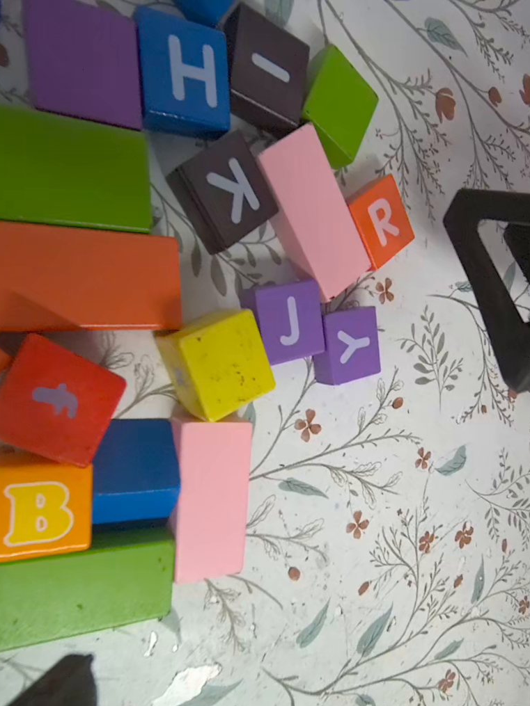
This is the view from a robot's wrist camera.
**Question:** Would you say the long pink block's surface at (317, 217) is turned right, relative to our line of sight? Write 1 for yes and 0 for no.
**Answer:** 1

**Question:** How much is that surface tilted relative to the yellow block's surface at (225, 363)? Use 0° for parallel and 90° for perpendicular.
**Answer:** 3°

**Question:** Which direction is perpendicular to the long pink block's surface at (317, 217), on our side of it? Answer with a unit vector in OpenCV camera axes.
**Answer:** x=0.44, y=0.06, z=-0.90

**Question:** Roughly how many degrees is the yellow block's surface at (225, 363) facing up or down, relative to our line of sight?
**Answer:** Down by 4°

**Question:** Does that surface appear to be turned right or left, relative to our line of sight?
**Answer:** Right

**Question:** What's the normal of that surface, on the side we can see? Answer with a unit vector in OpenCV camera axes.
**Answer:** x=0.40, y=0.04, z=-0.92

